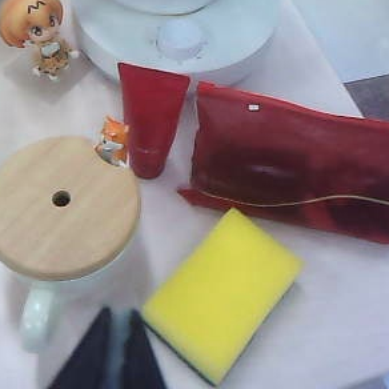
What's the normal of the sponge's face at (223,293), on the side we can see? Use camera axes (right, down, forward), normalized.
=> x=0.12, y=-0.46, z=-0.88
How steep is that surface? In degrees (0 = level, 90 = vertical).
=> 1 deg
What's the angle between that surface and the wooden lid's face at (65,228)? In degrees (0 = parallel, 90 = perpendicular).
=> 1 deg
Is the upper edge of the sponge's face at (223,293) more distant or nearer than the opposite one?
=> More distant
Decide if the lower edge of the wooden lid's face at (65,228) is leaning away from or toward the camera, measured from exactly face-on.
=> Toward
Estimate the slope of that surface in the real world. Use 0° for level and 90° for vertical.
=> 1 deg
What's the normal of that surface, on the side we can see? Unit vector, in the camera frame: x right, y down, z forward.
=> x=0.11, y=-0.47, z=-0.87
